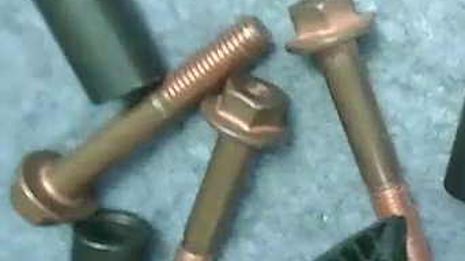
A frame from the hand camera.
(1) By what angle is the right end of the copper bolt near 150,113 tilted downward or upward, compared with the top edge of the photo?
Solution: 38° up
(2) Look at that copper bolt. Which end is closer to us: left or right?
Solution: right
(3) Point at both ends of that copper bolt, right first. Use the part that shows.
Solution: 263,26 and 21,215
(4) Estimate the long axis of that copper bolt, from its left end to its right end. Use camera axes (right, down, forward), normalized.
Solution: [0.70, -0.56, -0.43]
